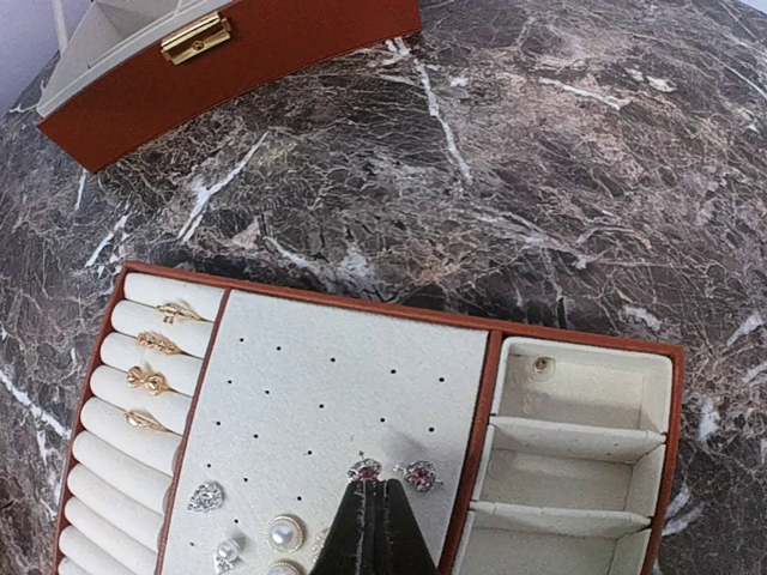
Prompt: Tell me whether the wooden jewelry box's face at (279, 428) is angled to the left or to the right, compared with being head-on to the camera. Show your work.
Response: Normal (right, down, forward): x=-0.20, y=-0.36, z=-0.91
Result: to the left

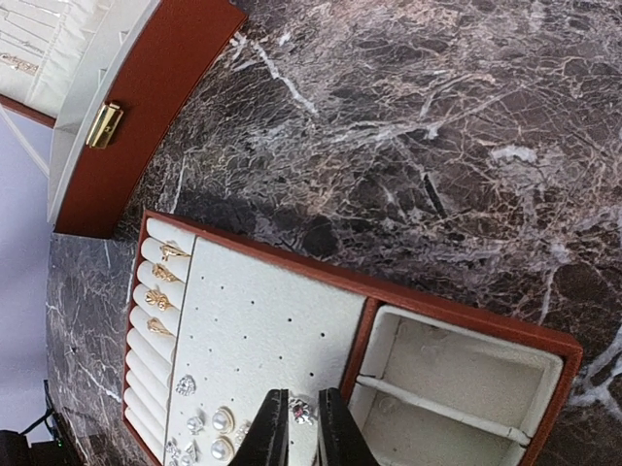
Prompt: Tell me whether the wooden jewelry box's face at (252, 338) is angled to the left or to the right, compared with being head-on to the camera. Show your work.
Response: Normal (right, down, forward): x=-0.58, y=-0.14, z=-0.80
Result: to the left

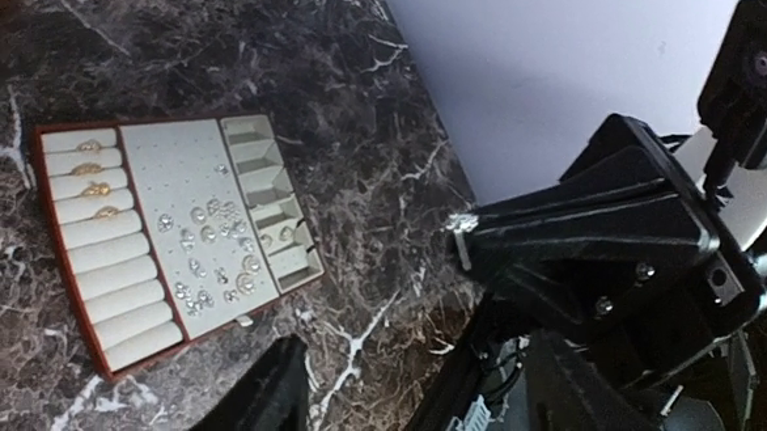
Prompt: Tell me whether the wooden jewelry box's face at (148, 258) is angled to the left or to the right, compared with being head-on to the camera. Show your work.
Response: Normal (right, down, forward): x=0.78, y=-0.27, z=-0.57
Result: to the right

